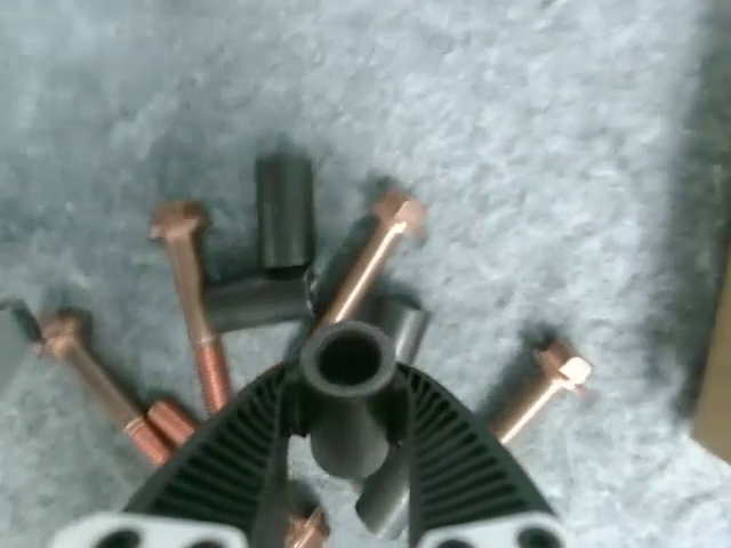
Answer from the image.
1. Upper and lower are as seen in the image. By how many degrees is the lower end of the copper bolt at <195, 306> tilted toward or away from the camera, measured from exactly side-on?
6 deg away from the camera
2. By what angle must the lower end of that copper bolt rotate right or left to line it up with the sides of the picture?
turn it 15 deg left
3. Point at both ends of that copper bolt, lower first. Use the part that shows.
<222, 410> and <167, 202>
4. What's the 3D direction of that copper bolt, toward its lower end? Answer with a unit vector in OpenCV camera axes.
(0.21, 0.97, 0.11)
